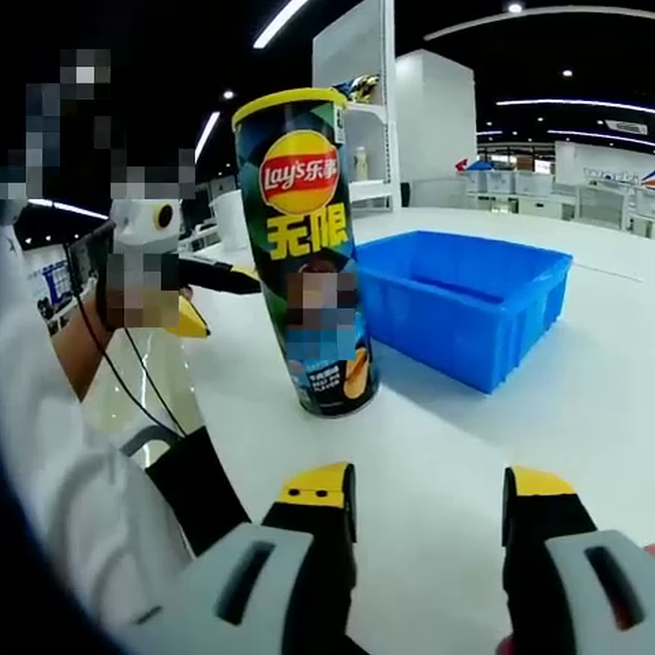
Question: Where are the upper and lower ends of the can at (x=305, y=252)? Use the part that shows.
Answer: (x=289, y=90) and (x=348, y=413)

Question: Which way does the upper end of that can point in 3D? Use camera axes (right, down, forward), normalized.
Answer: (-0.22, -0.86, -0.46)

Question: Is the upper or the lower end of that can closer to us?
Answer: the upper end

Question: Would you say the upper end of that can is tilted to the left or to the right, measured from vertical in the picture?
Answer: to the left

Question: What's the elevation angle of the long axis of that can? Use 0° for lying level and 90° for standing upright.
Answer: 90 degrees

